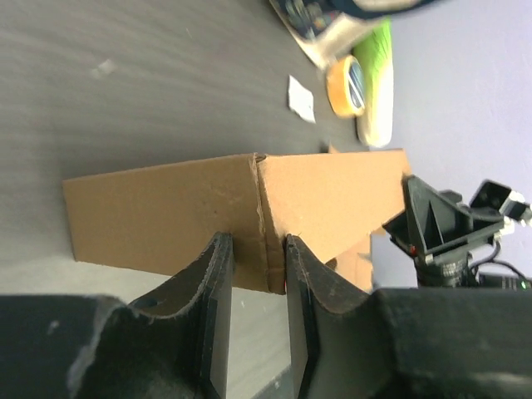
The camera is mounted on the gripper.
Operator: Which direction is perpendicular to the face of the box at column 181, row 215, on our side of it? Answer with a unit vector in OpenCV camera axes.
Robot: x=-0.57, y=0.17, z=-0.80
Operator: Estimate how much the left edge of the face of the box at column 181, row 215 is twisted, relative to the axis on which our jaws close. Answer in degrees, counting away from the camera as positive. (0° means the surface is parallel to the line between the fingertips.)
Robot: 35
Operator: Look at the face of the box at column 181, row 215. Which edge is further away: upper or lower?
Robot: The lower edge
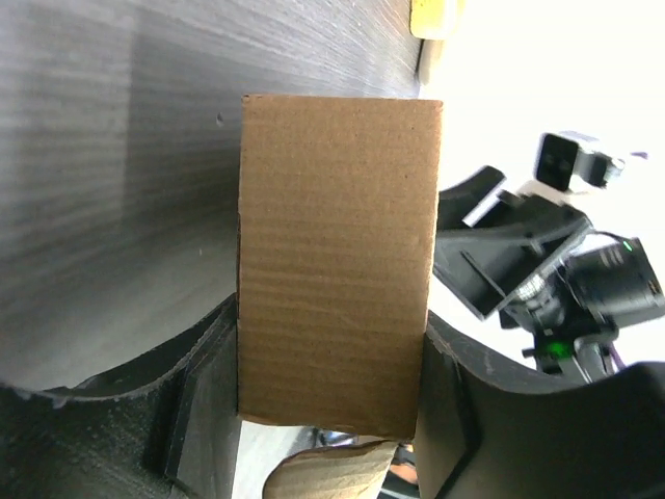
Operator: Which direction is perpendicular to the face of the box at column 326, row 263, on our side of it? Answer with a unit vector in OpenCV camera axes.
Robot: x=-0.08, y=0.12, z=-0.99
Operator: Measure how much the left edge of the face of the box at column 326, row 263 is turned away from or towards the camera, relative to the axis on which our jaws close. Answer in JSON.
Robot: {"direction": "away", "degrees": 5}
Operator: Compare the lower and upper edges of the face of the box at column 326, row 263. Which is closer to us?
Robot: The upper edge
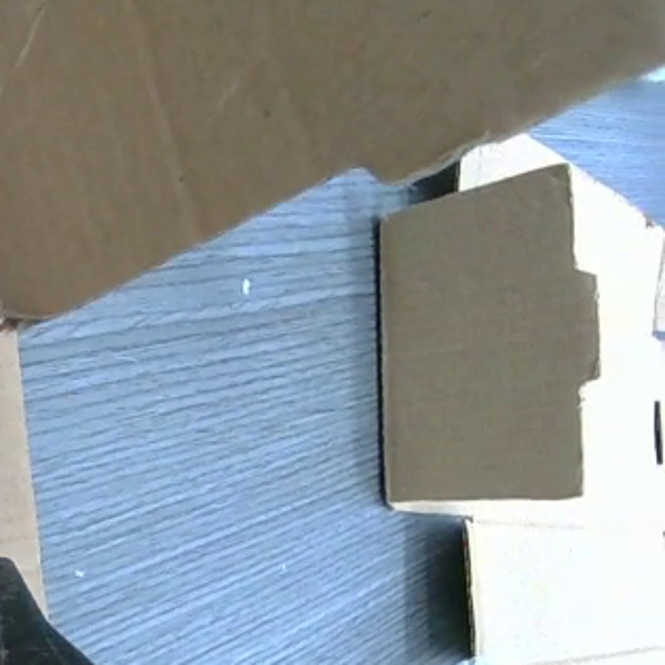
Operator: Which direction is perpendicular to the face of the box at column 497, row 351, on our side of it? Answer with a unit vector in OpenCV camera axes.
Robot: x=-0.53, y=-0.18, z=-0.83
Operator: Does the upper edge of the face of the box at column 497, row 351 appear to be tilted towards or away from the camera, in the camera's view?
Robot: Away
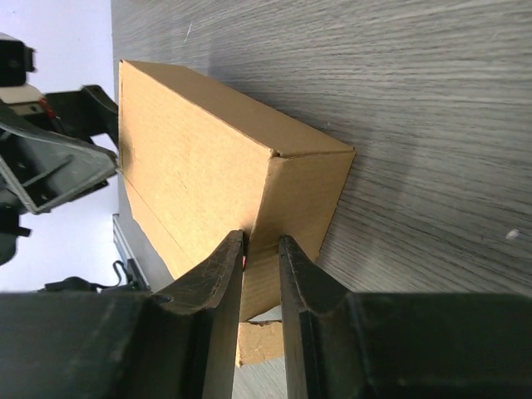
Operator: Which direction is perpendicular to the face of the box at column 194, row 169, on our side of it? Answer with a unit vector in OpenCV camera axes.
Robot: x=-0.78, y=0.18, z=-0.60
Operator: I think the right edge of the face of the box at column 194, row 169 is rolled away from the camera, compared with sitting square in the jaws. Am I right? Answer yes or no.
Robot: No
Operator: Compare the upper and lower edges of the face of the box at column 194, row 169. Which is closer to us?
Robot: The upper edge
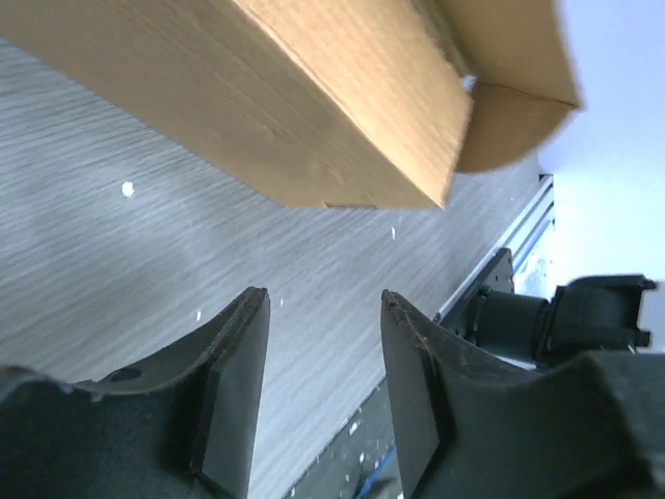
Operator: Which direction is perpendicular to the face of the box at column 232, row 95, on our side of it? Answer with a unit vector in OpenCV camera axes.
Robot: x=-0.28, y=0.93, z=-0.24
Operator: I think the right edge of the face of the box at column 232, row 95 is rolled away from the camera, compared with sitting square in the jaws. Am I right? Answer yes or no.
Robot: No
